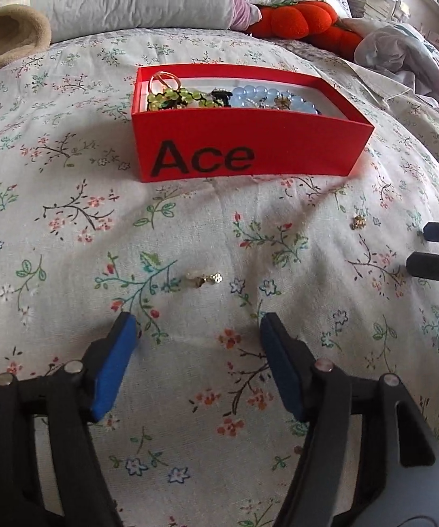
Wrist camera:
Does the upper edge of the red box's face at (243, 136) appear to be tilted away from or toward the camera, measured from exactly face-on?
Toward

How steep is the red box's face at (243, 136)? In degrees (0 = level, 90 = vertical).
88 degrees

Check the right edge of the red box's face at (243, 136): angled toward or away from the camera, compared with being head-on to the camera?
Away

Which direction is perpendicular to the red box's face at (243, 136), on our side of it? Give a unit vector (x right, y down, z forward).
(0.18, 0.88, -0.44)

